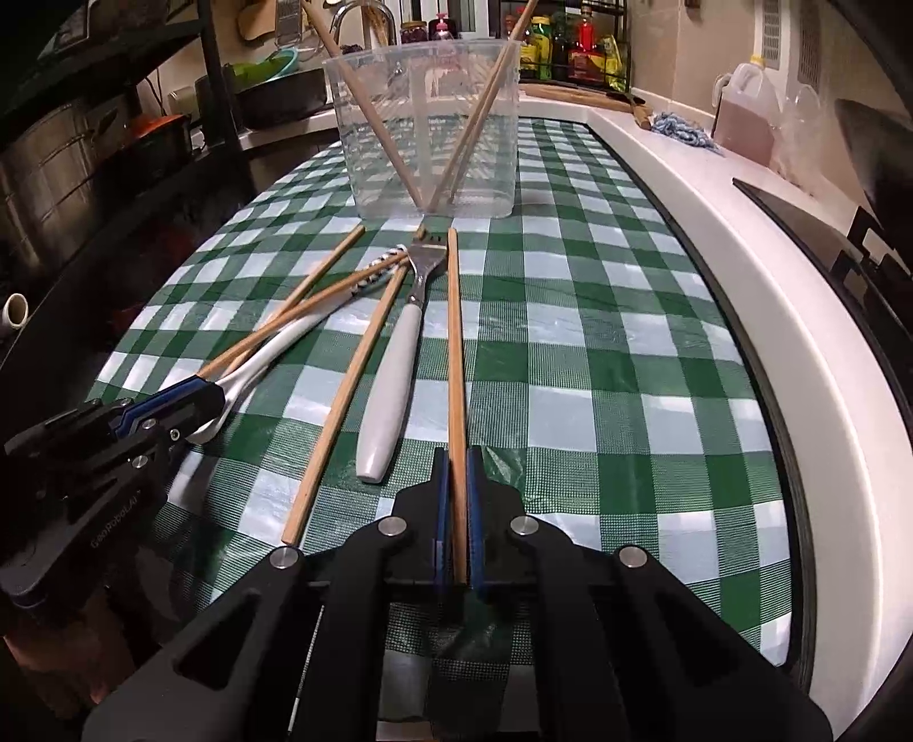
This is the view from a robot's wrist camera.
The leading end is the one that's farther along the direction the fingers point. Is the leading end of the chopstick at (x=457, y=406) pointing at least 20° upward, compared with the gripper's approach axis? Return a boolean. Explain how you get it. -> Ends: upper (x=452, y=227); lower (x=461, y=583)
Axis, lower to upper (right, down, forward): x=-0.02, y=-0.72, z=0.69
Fingers: x=0.00, y=-0.25, z=0.97
Result: true
